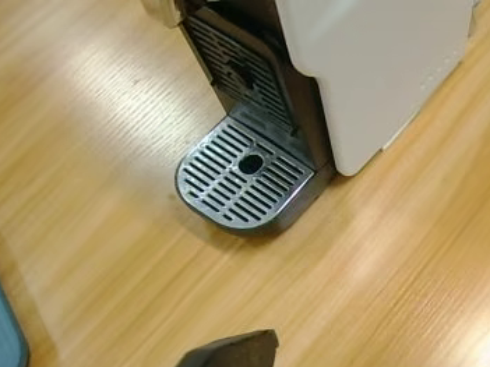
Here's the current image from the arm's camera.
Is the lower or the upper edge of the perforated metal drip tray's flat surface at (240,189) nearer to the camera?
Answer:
the lower edge
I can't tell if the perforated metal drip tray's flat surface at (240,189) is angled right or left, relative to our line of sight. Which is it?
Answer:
left
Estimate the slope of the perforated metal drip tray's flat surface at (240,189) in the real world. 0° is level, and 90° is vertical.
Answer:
1 deg
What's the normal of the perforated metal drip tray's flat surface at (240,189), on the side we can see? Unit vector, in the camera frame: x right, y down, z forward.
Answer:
[-0.28, -0.57, -0.78]
